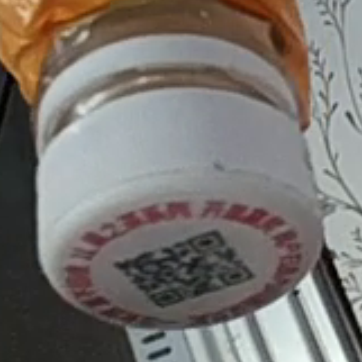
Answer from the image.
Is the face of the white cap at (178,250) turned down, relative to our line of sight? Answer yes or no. Yes.
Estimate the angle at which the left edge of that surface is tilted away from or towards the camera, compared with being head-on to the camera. 4° towards the camera.
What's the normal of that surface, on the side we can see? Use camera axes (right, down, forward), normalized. (0.04, 0.74, -0.67)
